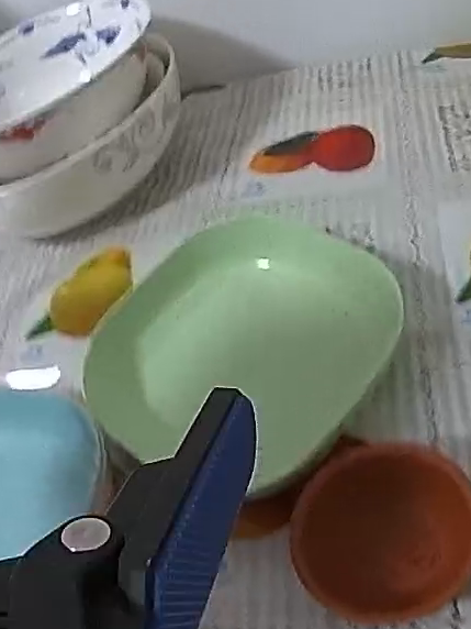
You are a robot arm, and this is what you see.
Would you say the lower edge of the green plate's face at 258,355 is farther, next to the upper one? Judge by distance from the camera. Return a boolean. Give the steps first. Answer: Normal (right, down, forward): x=-0.31, y=-0.62, z=-0.72
Result: False
